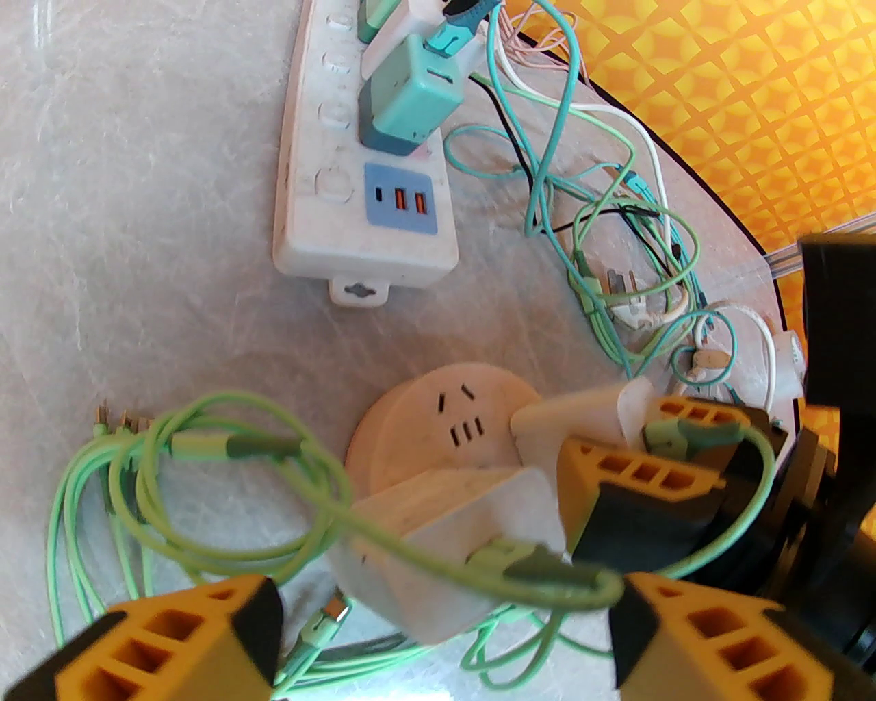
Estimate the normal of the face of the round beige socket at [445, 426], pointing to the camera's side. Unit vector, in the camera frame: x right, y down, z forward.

(0.45, -0.31, -0.84)

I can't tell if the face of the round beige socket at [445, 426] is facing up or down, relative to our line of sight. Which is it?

up

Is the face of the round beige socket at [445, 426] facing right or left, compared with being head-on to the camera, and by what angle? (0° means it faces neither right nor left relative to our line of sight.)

right by 28°

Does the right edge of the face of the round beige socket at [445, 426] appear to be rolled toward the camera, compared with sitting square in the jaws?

no

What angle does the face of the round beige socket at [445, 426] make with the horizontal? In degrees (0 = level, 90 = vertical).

5°

